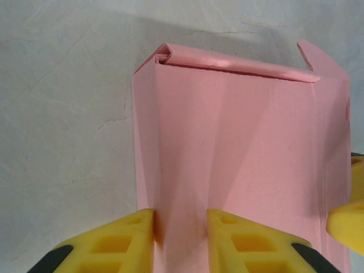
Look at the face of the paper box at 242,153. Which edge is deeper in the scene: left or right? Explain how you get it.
Normal (right, down, forward): x=0.51, y=-0.02, z=-0.86
Result: right
